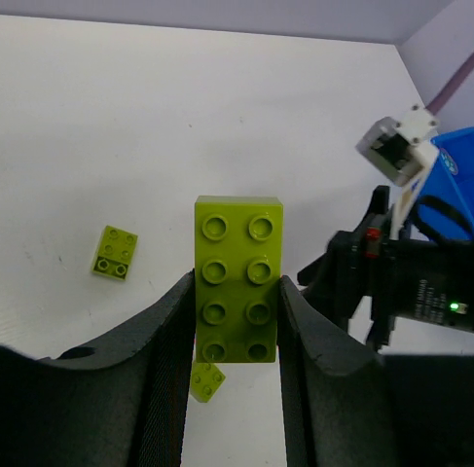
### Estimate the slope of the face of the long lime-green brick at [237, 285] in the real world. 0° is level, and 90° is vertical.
42°

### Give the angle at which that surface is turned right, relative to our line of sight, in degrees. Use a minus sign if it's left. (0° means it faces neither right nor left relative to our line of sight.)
0

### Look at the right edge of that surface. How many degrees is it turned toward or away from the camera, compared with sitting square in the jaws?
Away from the camera by 3°

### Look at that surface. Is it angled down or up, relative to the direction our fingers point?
Up

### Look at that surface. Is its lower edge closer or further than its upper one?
Further

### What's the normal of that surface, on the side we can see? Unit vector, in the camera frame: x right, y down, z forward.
(0.00, 0.18, -0.98)

